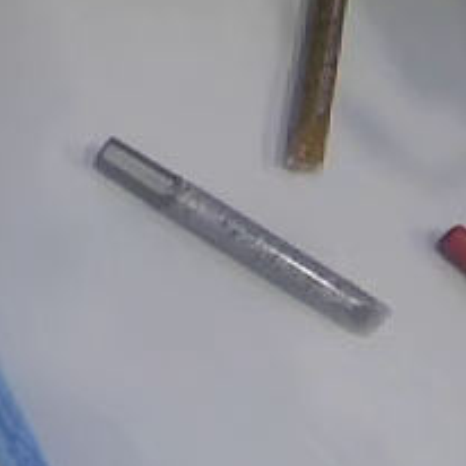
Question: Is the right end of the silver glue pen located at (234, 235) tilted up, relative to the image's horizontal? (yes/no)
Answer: No

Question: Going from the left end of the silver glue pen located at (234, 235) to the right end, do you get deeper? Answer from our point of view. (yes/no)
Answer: Yes

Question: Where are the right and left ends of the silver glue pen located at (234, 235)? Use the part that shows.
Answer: (378, 324) and (99, 150)

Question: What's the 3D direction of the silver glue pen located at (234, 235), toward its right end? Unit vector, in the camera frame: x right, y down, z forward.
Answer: [0.80, 0.54, 0.26]

